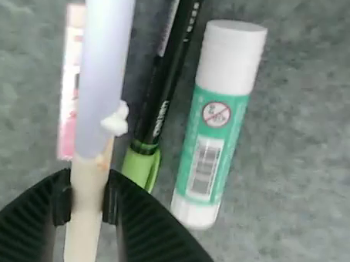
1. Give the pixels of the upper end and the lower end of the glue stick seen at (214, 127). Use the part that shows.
(237, 21) and (192, 229)
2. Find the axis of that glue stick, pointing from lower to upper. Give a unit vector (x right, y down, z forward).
[0.14, -0.89, -0.44]
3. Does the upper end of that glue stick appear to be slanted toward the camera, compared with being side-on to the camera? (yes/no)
yes
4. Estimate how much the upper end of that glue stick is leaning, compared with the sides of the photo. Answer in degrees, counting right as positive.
12
